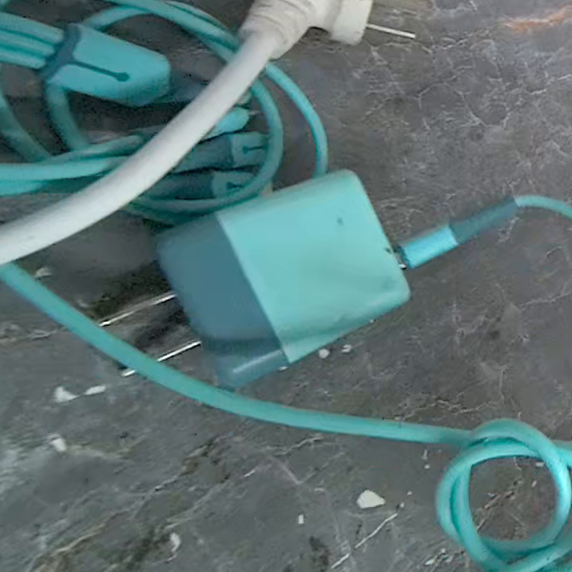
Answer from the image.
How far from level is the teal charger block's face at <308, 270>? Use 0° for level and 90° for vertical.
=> 13°
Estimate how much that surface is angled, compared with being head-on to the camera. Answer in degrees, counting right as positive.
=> 21
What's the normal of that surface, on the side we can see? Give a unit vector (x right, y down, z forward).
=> [0.33, -0.17, -0.93]
